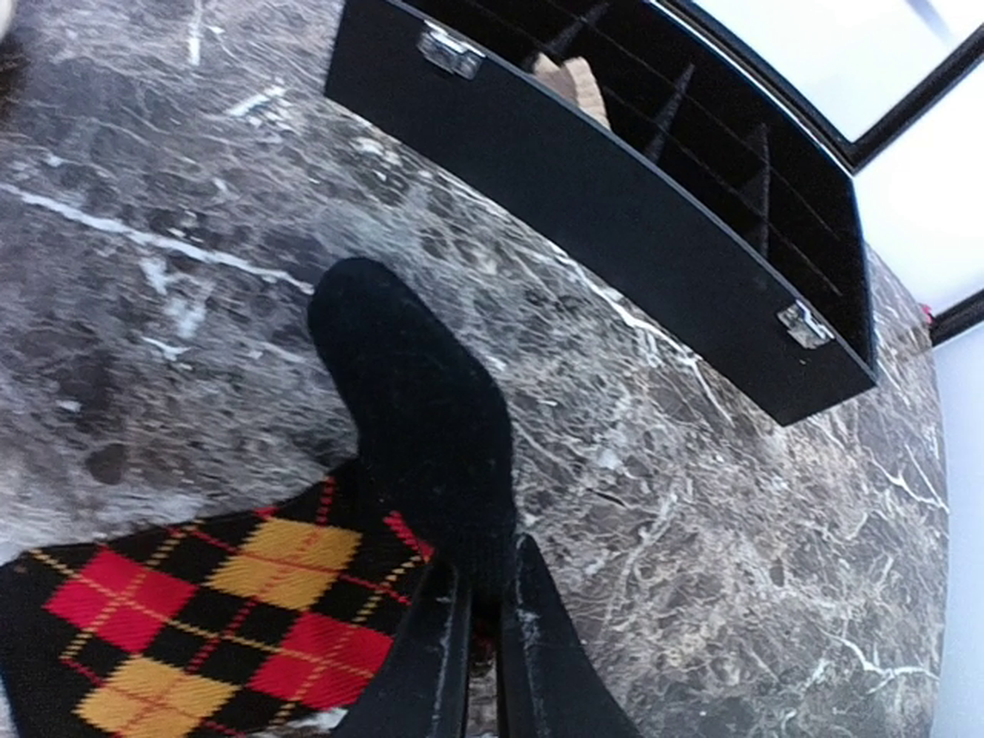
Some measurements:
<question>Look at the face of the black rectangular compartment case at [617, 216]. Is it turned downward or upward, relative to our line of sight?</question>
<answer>down</answer>
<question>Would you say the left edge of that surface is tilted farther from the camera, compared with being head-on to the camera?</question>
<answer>yes</answer>
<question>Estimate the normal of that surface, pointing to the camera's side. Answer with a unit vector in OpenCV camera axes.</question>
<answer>[-0.42, 0.74, -0.52]</answer>
